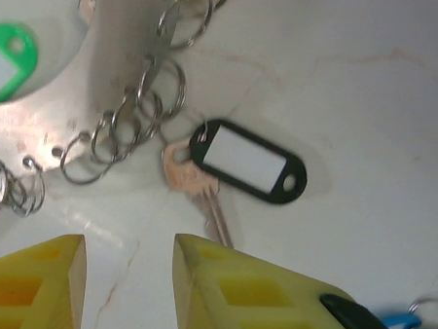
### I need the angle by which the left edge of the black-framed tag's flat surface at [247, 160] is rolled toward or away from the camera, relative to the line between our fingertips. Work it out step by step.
Normal (right, down, forward): x=0.23, y=0.29, z=-0.93
Line between the fingertips: x=0.97, y=-0.01, z=0.23
Result: 0 deg

